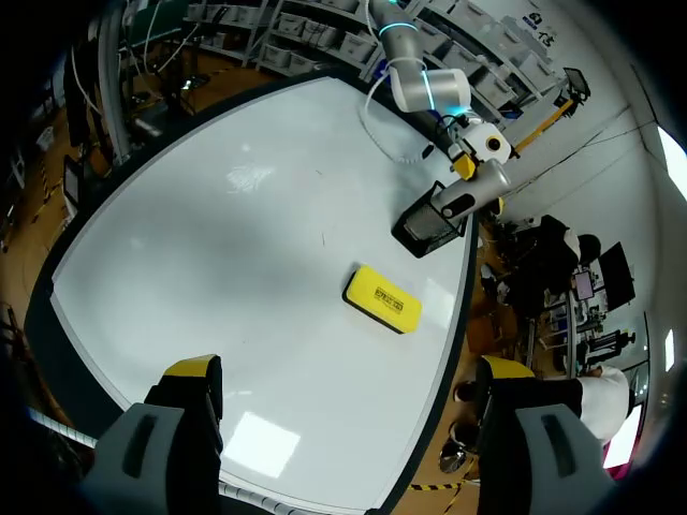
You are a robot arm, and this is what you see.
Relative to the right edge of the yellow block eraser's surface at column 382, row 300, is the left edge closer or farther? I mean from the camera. closer
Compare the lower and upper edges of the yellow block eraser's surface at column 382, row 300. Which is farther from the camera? upper
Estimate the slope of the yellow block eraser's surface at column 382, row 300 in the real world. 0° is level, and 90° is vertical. 7 degrees
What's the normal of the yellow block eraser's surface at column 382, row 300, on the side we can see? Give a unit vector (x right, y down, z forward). x=0.31, y=-0.33, z=-0.89
